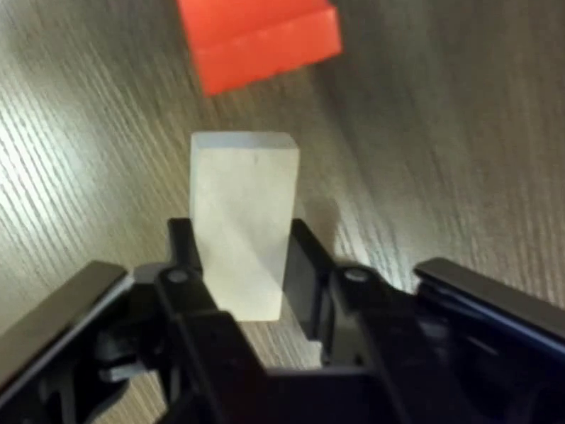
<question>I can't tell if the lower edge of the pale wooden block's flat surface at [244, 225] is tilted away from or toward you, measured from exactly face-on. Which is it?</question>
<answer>away</answer>
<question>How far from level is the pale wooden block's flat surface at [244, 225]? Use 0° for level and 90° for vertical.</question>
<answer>5°</answer>
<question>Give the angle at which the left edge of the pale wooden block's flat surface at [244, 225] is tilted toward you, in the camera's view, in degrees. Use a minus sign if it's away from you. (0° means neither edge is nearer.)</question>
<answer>11</answer>
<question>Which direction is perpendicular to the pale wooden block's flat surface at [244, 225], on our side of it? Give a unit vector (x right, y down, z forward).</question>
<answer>[0.24, 0.36, -0.90]</answer>
